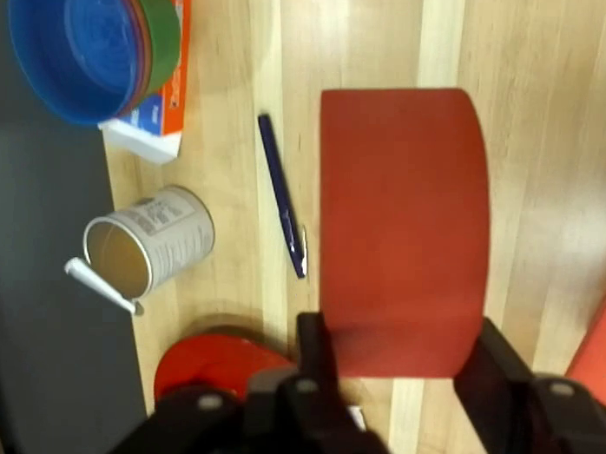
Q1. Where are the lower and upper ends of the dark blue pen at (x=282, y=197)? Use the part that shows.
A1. (x=303, y=277) and (x=261, y=114)

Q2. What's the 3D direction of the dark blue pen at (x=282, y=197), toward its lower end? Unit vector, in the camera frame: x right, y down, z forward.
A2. [0.23, 0.94, 0.26]

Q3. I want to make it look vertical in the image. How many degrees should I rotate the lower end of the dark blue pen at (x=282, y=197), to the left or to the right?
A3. turn it left by 14 degrees

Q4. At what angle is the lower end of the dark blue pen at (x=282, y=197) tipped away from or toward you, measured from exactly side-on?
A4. away by 12 degrees

